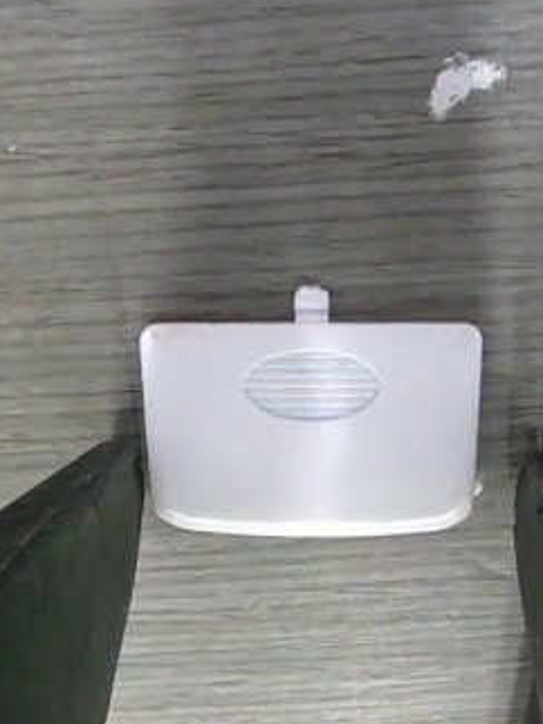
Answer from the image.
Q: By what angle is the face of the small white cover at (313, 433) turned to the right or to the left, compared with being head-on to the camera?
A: 4° to the left
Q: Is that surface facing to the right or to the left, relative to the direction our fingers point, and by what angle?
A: 2° to the left
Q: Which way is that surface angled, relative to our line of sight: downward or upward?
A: Downward
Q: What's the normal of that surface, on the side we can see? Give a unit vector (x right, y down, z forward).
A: (-0.10, 0.29, -0.95)
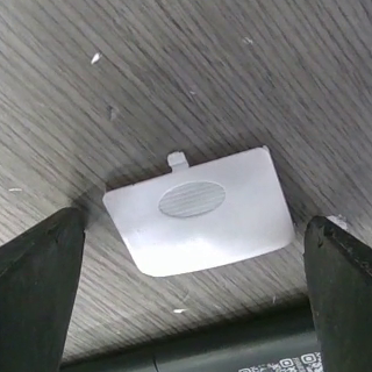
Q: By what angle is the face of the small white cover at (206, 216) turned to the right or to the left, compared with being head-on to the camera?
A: 3° to the left
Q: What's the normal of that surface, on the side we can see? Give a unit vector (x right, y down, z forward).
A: (-0.08, 0.49, -0.87)
